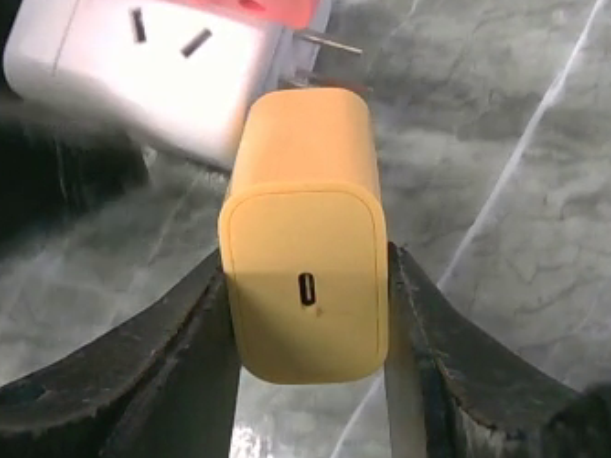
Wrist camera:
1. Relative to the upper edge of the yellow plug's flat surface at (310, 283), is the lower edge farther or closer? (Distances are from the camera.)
farther
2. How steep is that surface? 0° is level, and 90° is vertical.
33°
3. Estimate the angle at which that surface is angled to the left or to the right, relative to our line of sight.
to the left by 4°
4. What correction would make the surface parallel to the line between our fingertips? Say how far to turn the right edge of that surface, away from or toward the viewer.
turn it away from the viewer by 1°
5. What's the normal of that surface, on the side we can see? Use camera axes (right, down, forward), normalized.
[-0.06, 0.51, -0.86]
